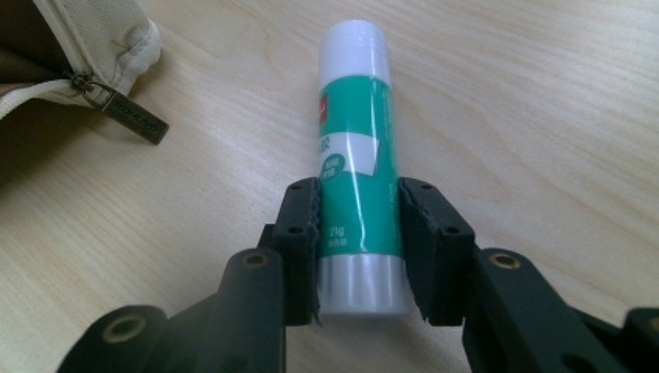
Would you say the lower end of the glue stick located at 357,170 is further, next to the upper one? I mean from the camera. no
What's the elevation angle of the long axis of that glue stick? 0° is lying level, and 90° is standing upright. 1°
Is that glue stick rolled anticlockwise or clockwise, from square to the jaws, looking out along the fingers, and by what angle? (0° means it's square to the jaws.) anticlockwise by 1°
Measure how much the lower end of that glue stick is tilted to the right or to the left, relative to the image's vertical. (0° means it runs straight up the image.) right by 3°
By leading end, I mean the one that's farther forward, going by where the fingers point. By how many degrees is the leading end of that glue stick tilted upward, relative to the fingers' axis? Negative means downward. 49
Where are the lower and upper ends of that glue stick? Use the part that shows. 363,315 and 350,20
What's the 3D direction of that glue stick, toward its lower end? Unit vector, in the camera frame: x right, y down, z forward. x=0.01, y=0.92, z=-0.39
